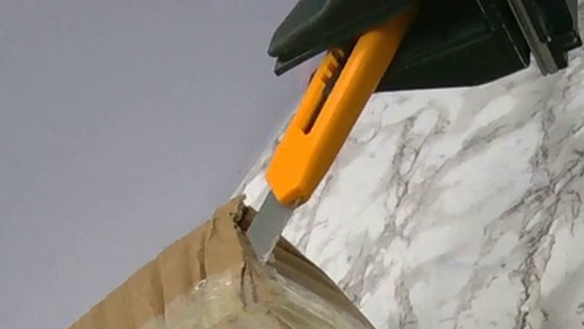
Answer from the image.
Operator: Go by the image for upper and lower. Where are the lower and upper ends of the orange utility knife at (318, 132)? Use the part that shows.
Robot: (248, 252) and (396, 0)
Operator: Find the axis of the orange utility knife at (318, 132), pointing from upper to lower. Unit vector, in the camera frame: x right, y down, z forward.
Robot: (-0.52, 0.83, -0.19)
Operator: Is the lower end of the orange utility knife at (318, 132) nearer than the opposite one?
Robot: yes
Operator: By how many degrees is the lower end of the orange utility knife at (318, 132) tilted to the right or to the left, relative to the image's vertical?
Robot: 30° left
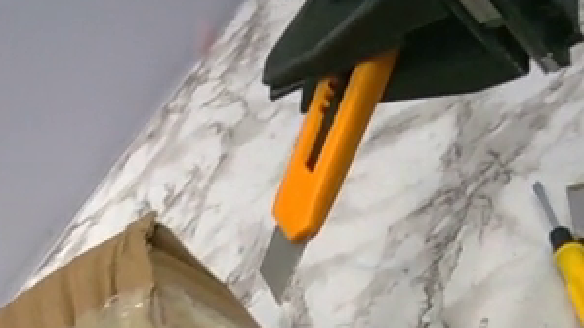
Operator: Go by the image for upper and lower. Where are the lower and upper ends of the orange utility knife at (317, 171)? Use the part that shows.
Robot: (264, 293) and (374, 40)
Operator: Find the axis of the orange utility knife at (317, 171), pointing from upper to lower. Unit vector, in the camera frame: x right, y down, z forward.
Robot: (-0.40, 0.91, -0.13)
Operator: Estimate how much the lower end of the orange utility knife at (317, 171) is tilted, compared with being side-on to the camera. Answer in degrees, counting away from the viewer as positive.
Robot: -8
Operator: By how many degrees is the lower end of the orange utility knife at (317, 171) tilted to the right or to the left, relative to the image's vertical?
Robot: 23° left
